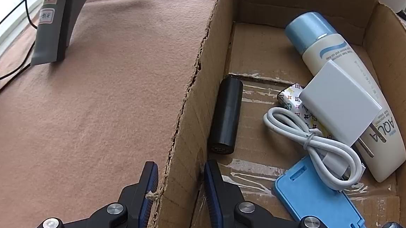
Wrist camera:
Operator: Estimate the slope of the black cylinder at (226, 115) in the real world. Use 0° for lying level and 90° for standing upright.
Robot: 1 degree.
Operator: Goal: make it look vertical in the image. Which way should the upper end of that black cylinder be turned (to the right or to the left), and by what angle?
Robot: Turn it to the left by 11 degrees.
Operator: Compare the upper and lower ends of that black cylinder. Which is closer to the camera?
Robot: The lower end.
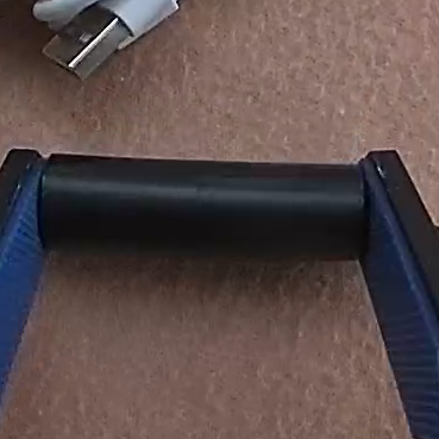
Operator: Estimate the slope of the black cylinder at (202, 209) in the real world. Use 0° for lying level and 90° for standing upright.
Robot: 3 degrees.
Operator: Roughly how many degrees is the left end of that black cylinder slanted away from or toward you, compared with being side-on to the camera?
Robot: Toward me by 1 degree.
